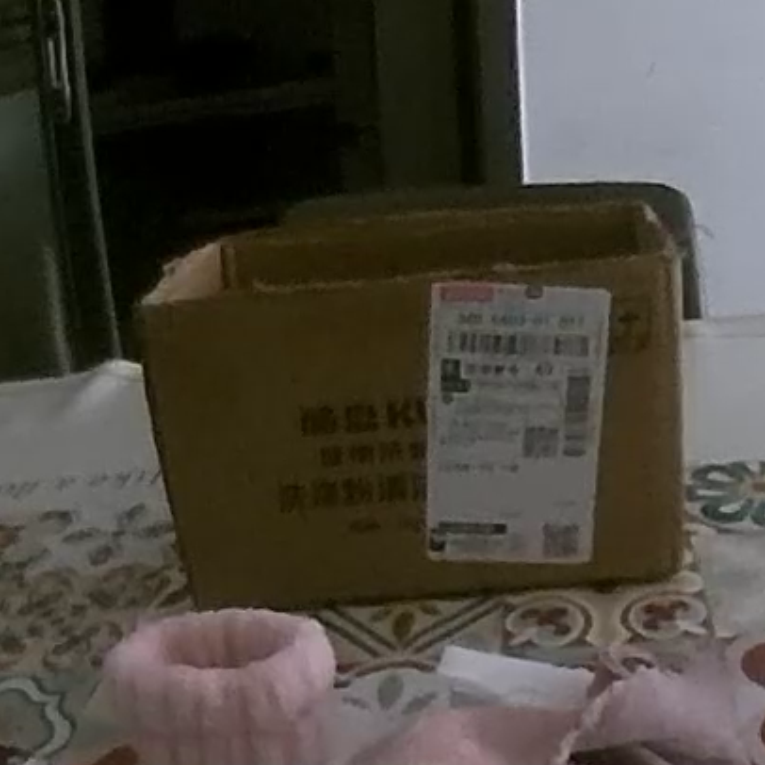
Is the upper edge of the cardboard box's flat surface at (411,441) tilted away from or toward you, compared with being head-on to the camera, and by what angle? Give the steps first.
Normal (right, down, forward): [-0.10, 0.32, -0.94]
Result: 22 degrees toward
